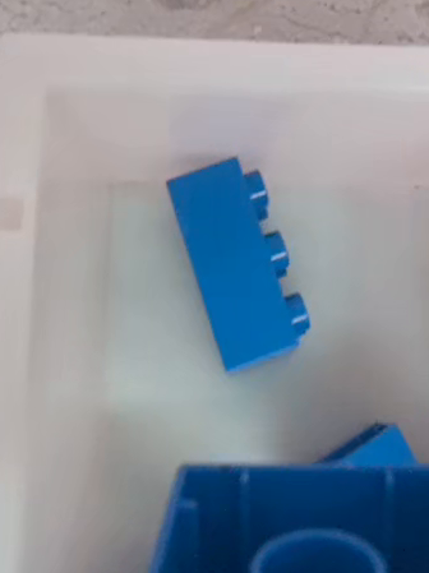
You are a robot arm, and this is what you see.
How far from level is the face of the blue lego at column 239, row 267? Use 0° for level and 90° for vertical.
1°.
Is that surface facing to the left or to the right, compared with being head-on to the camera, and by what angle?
2° to the left.
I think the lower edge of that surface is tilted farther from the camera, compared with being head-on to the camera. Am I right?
No.
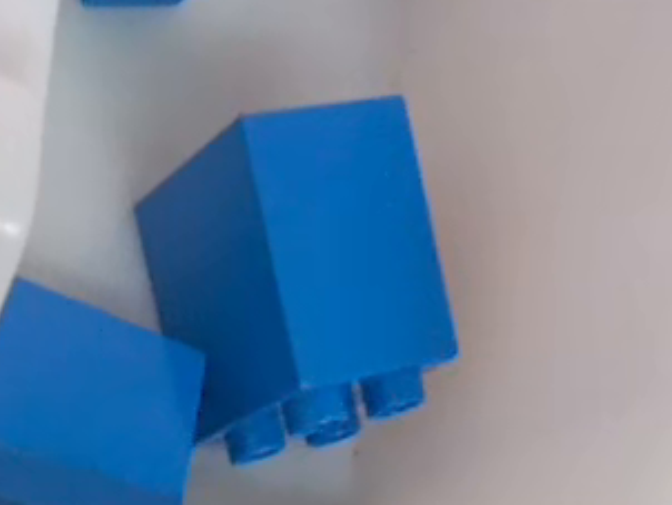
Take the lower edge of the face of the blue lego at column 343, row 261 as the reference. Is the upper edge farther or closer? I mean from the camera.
Farther.
